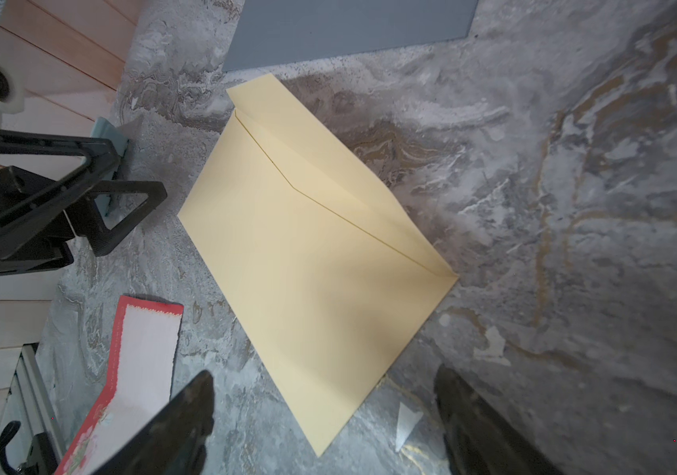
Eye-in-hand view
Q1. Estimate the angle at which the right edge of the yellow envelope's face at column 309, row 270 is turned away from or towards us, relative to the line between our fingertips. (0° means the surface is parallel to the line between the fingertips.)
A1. towards by 32 degrees

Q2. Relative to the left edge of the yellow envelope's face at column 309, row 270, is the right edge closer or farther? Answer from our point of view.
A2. closer

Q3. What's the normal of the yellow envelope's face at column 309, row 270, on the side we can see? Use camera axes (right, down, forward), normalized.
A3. x=-0.50, y=-0.18, z=-0.85

